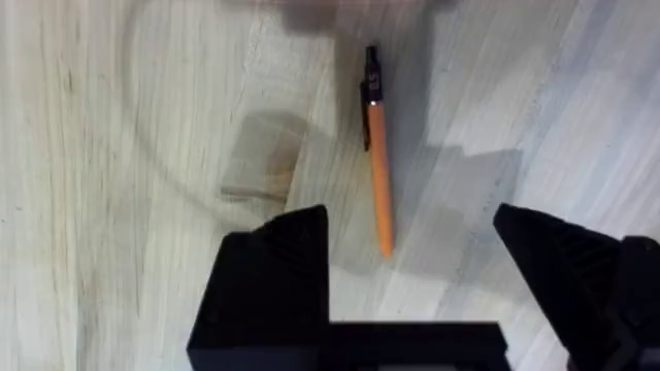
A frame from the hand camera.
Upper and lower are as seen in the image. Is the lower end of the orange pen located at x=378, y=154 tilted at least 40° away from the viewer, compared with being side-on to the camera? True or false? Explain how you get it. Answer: Ends: lower x=387, y=258; upper x=368, y=46
Axis, upper to lower (right, down, forward): [0.14, 0.92, 0.37]
Result: false
